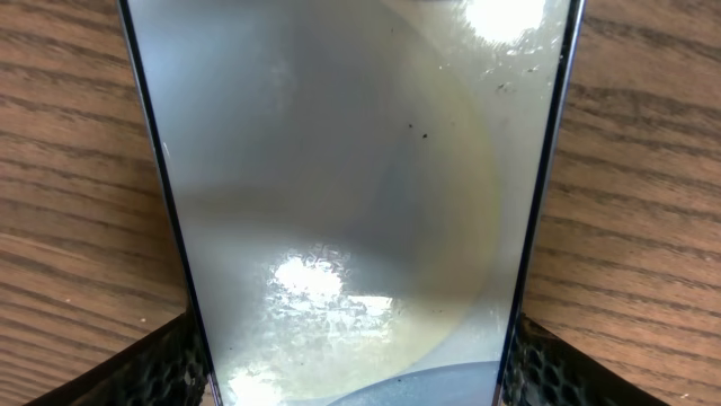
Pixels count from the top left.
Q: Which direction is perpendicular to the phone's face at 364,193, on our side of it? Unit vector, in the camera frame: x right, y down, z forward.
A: (-0.03, 0.38, -0.92)
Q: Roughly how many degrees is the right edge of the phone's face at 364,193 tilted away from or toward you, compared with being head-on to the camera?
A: 1° toward
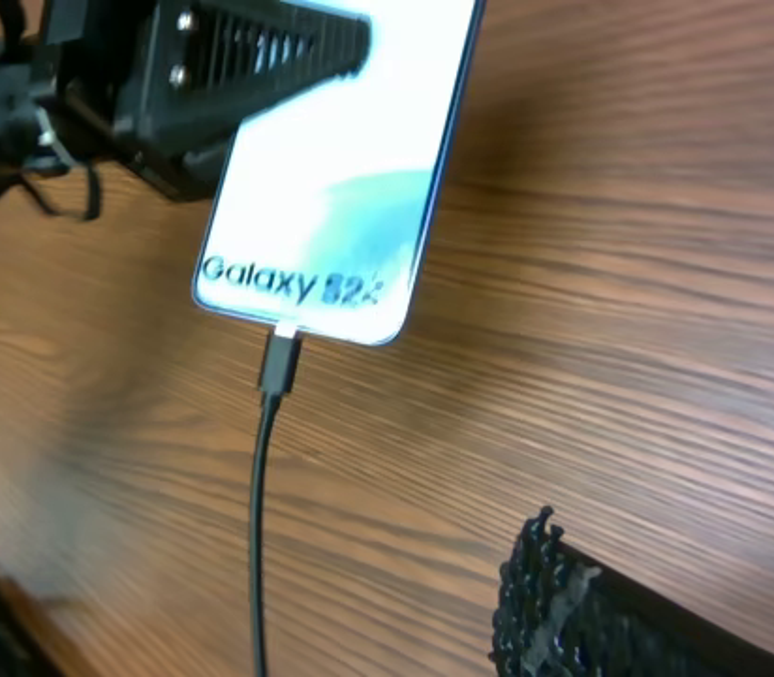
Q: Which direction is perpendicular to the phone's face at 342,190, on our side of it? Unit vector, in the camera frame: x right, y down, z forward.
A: (-0.17, -0.16, -0.97)
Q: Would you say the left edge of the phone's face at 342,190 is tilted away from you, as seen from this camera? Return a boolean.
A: true
